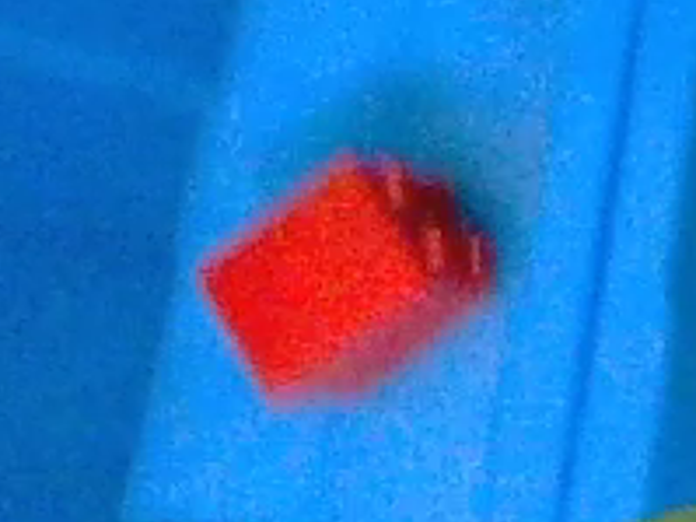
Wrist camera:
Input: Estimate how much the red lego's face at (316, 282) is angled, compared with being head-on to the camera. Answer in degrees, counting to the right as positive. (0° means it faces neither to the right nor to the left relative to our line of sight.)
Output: -31
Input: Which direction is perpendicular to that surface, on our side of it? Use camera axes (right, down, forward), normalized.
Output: [-0.49, -0.12, -0.86]
